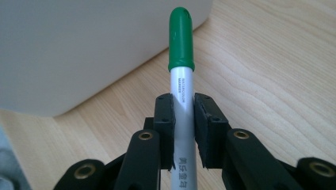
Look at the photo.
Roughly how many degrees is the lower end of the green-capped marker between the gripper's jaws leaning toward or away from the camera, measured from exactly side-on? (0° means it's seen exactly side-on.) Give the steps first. Ends: lower x=184, y=189; upper x=181, y=7
Axis, upper to lower (right, down, forward): x=0.00, y=0.97, z=-0.25
Result: 18° toward the camera
